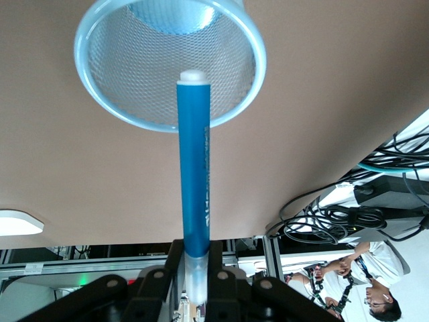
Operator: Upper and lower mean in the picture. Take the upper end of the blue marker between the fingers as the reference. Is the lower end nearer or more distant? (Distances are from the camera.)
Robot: More distant.
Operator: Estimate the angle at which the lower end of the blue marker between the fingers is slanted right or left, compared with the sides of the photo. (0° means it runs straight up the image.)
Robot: 1° right.
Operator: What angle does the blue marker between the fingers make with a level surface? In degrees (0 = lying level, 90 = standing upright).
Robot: 35°.
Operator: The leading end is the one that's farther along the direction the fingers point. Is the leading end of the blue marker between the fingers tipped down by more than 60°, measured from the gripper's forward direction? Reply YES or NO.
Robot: YES
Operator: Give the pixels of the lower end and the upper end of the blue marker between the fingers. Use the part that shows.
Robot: (197, 304) and (192, 70)
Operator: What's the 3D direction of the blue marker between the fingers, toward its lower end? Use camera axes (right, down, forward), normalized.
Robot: [-0.01, 0.91, 0.42]
